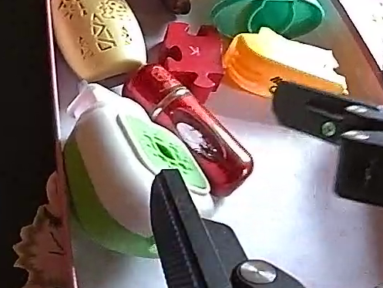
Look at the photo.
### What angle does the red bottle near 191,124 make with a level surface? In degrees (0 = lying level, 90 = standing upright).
4°

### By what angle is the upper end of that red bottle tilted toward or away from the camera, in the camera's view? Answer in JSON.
{"direction": "away", "degrees": 9}

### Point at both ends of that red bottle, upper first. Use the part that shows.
138,68 and 244,180

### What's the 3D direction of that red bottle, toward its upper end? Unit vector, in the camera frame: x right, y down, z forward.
[-0.68, -0.72, 0.12]

